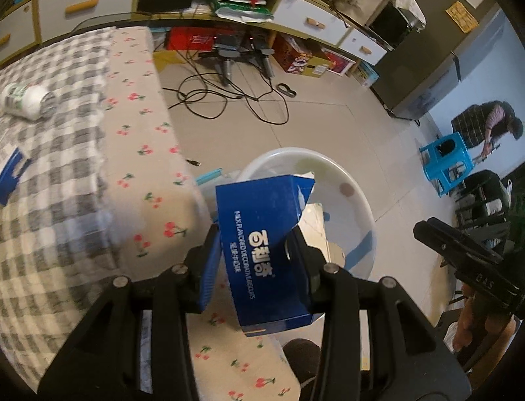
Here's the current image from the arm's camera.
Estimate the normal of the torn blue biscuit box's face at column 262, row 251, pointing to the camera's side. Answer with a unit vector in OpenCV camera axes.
[0.04, -0.18, -0.98]
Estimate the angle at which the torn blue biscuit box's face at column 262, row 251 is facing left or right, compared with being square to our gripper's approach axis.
Left by 1 degree.
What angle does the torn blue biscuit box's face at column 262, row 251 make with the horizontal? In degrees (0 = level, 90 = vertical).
23 degrees.
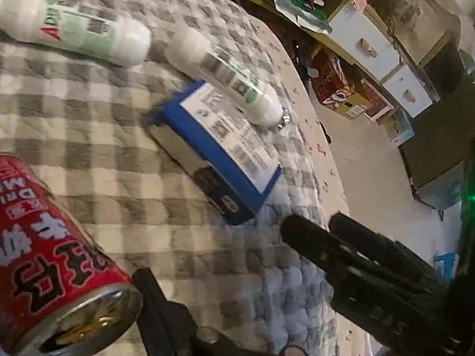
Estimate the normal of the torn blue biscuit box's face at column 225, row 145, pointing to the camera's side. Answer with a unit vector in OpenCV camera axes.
[0.61, -0.37, -0.70]
